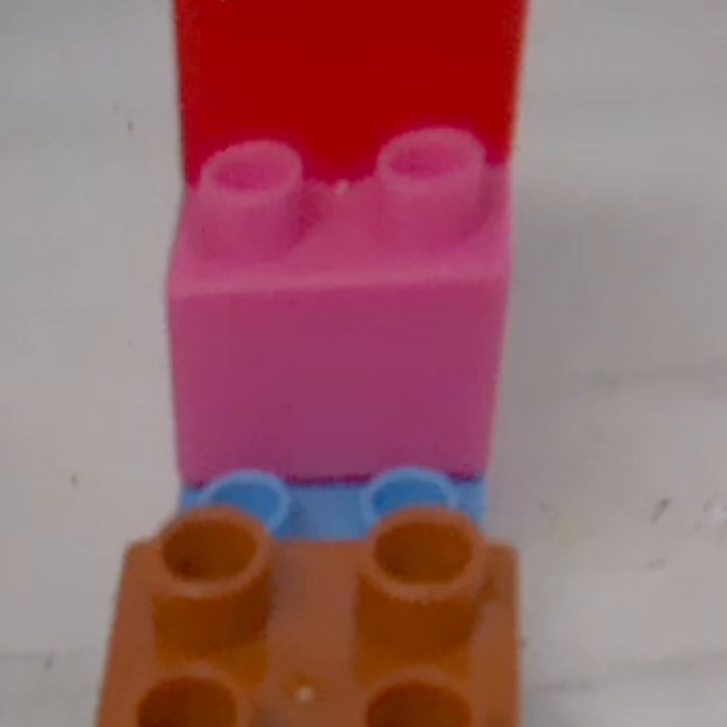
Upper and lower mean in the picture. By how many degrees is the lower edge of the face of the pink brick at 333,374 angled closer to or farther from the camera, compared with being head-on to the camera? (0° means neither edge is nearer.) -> Farther by 29°.
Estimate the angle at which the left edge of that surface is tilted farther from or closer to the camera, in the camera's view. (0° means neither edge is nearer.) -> Farther by 3°.
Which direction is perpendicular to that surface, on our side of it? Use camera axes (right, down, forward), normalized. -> x=-0.04, y=0.48, z=-0.88
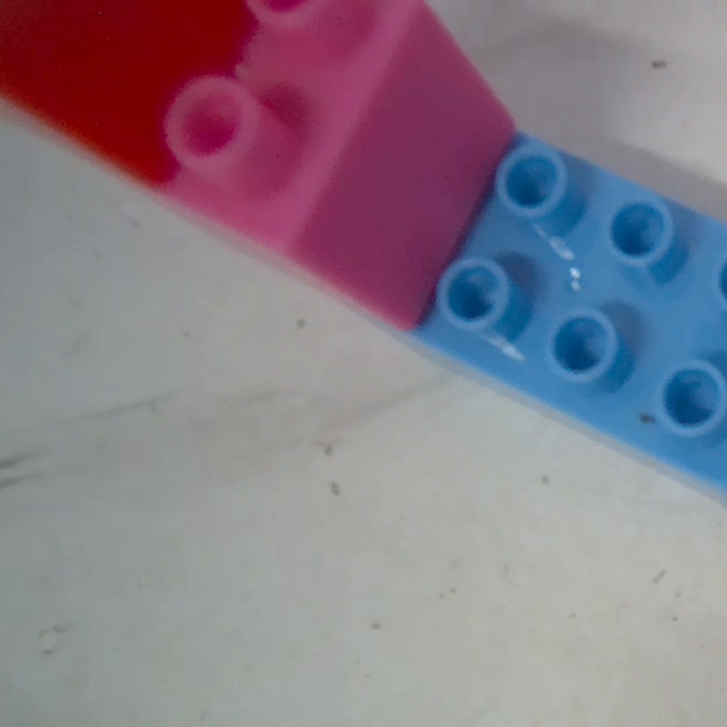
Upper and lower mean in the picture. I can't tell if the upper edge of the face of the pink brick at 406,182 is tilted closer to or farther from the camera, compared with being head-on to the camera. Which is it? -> Closer.
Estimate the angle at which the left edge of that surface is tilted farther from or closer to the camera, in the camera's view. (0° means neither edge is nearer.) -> Closer by 43°.
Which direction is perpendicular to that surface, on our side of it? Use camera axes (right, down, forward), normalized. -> x=0.64, y=0.32, z=-0.70
